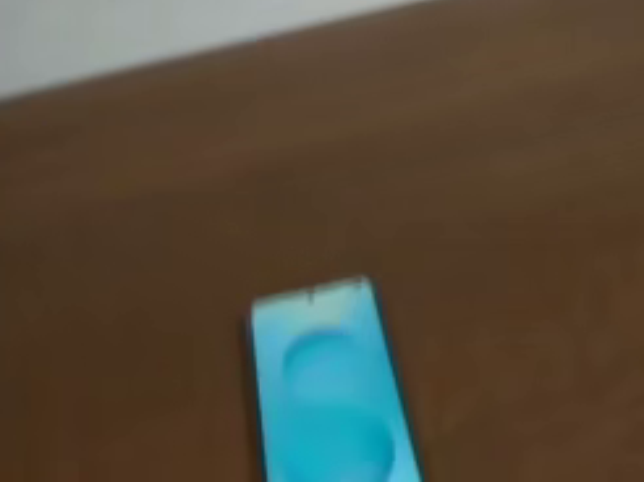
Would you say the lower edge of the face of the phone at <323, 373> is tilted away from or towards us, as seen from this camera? towards us
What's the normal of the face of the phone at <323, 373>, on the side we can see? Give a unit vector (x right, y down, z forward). [-0.12, -0.68, -0.72]
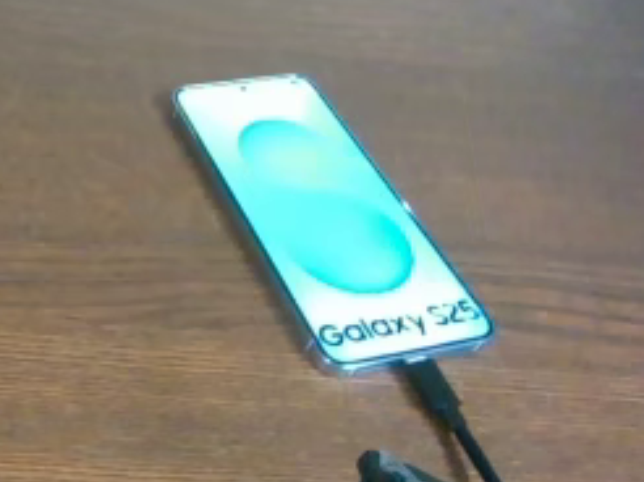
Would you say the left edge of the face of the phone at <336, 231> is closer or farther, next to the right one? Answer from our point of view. closer
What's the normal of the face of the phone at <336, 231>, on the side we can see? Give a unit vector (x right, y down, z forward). [0.34, -0.63, -0.69]
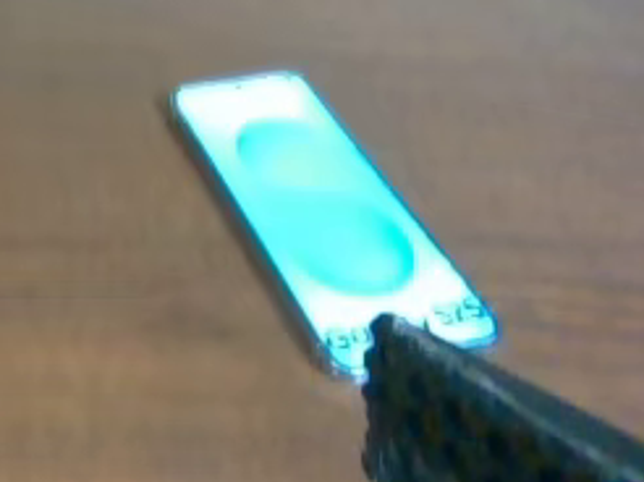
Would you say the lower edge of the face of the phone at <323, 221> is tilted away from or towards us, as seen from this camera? towards us
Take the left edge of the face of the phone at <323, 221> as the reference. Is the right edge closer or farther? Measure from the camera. farther
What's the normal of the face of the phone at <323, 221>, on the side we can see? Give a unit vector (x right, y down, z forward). [0.29, -0.62, -0.72]
